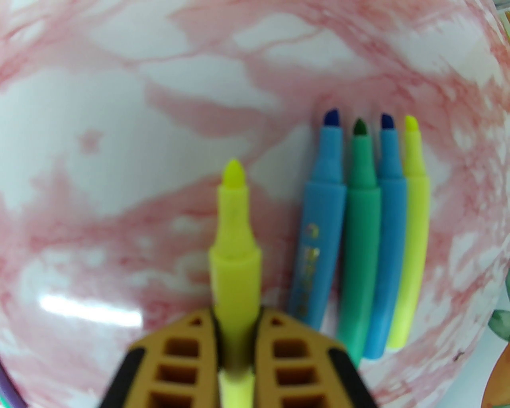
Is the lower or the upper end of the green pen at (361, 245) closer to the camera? The upper end
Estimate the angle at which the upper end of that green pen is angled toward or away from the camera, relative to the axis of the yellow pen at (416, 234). 0 degrees
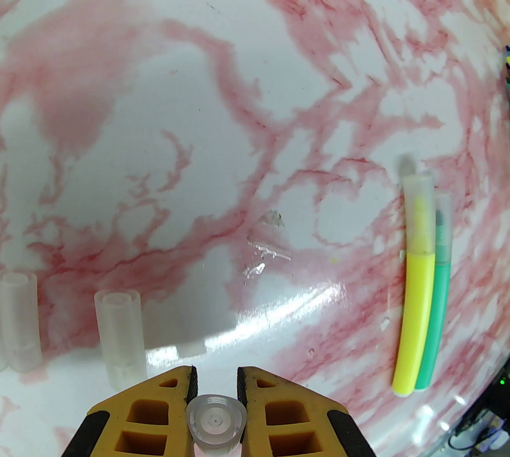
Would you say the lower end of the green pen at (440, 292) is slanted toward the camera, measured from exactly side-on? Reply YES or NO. NO
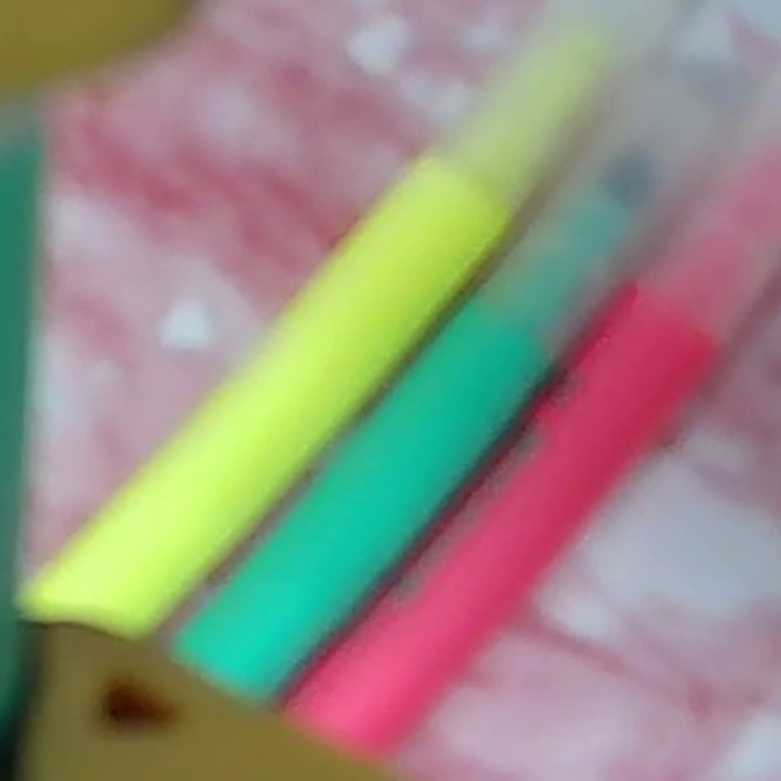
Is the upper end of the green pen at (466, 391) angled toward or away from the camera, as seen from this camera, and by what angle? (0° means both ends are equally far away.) Away from the camera by 3 degrees
